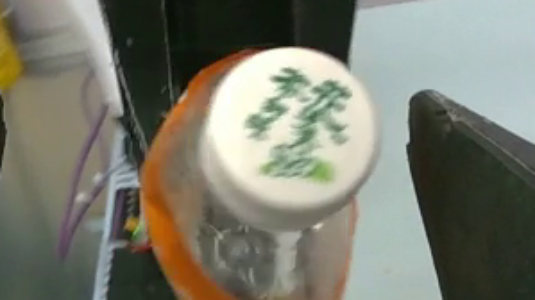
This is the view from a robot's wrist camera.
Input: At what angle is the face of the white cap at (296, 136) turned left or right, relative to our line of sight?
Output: 3° right
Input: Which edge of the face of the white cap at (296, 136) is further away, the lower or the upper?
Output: upper
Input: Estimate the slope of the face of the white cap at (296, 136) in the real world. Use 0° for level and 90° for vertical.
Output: 31°
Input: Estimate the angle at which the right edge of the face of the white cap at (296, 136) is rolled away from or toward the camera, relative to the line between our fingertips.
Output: 3° toward
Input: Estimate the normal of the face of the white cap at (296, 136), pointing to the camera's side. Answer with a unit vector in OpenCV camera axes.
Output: (0.01, -0.22, -0.98)
